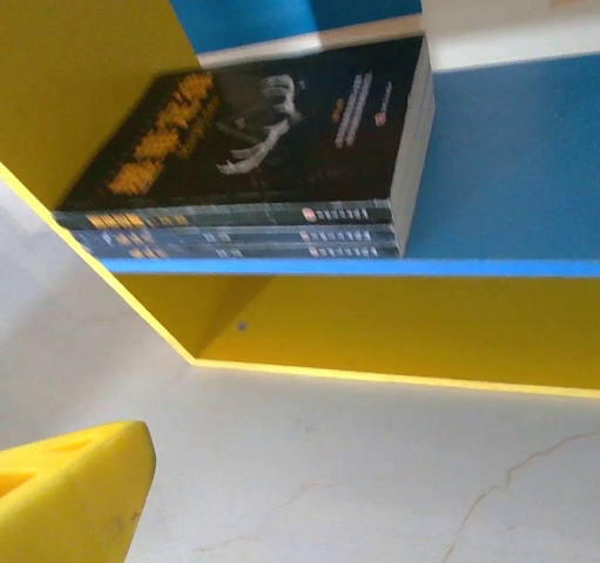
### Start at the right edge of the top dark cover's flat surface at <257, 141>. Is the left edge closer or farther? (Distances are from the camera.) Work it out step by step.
Normal (right, down, forward): x=-0.36, y=-0.57, z=-0.74
Result: farther

